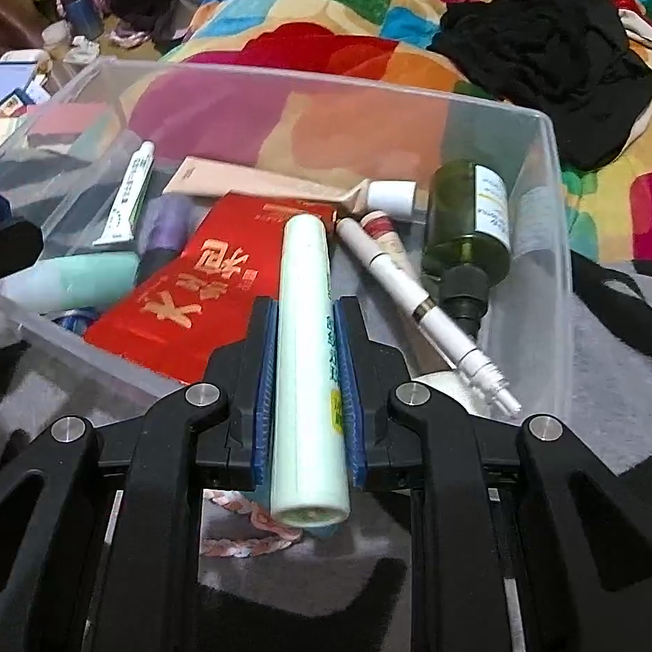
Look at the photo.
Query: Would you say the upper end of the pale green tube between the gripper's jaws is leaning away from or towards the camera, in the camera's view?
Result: Away
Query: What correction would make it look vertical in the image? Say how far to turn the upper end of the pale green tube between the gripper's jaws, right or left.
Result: Turn it 1° right
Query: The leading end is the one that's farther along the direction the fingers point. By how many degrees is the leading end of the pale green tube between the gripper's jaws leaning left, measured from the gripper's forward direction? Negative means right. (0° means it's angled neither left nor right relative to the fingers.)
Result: 0
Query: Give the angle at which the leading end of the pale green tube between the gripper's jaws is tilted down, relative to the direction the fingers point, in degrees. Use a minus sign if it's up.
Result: -15
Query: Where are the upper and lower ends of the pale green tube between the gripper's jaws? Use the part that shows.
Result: (303,214) and (309,527)
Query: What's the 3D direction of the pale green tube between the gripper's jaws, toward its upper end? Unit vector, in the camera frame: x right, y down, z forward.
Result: x=-0.05, y=-0.72, z=0.70
